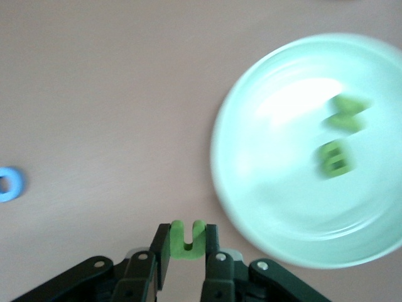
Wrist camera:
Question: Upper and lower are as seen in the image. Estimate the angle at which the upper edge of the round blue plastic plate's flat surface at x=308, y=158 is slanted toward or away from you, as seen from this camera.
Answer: 0 degrees

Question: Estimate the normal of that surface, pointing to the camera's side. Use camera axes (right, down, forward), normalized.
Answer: x=-0.03, y=-0.03, z=-1.00

